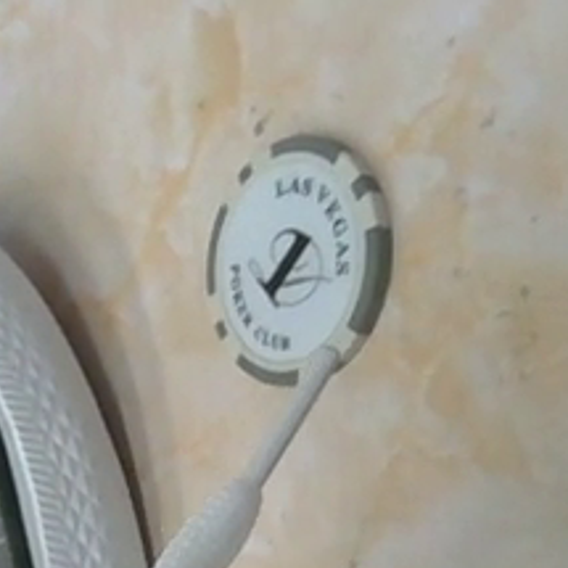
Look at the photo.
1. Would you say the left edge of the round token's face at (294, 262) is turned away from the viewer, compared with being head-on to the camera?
Yes.
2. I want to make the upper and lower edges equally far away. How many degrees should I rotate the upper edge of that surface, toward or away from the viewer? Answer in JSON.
{"turn": "toward", "degrees": 6}
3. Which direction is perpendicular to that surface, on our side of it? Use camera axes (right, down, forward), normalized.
[-0.72, -0.06, -0.70]
